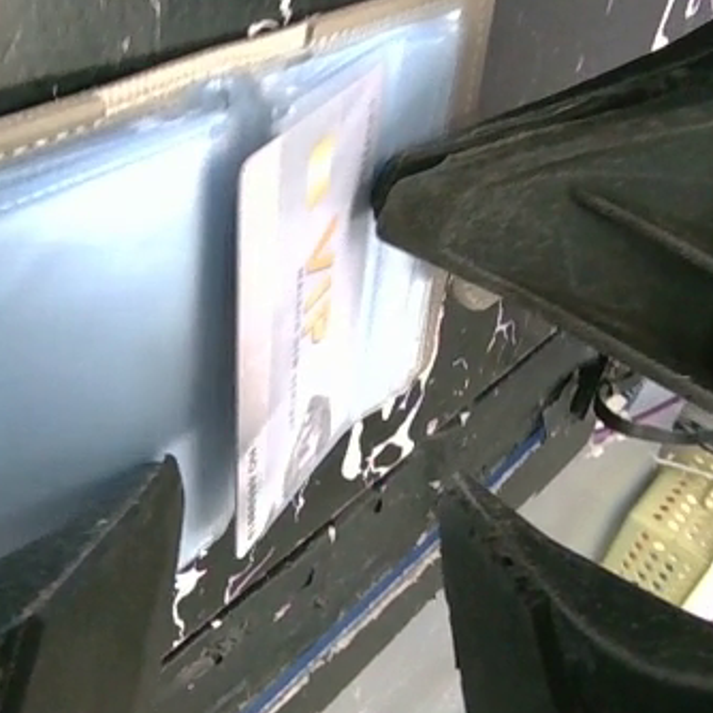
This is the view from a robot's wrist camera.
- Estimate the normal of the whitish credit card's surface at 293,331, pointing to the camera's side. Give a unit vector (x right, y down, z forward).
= x=0.84, y=0.39, z=-0.37
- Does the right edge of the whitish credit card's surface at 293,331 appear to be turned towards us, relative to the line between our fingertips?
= nope
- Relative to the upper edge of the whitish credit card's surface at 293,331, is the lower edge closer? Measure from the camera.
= nope
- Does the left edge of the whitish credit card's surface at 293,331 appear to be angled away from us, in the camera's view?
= nope
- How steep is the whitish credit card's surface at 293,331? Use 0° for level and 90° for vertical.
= 7 degrees
